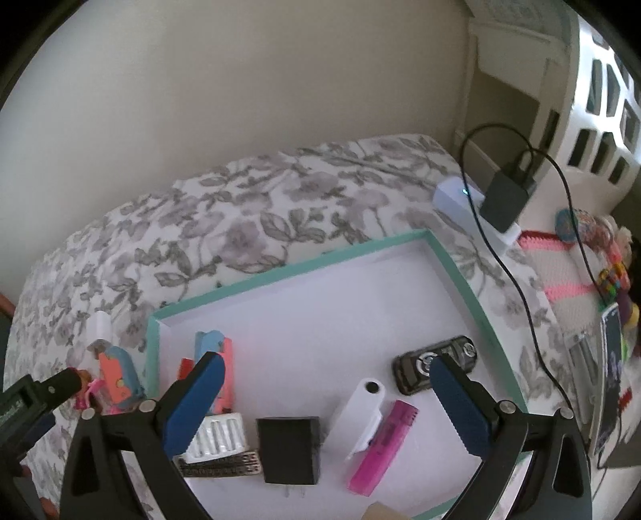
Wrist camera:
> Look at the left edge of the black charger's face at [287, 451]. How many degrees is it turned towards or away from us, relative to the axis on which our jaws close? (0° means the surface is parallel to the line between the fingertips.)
away by 5 degrees
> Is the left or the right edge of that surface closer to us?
right
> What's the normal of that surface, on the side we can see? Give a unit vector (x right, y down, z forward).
(-0.11, -0.49, -0.87)
